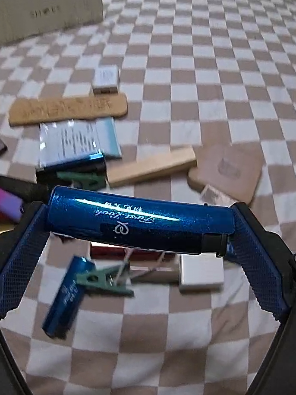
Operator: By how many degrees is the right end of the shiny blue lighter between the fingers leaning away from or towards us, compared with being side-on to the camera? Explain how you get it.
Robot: Ends: right <233, 234>; left <47, 205>
Axis, left to right (right, down, forward): [0.99, 0.15, 0.03]
Result: 1 degree away.
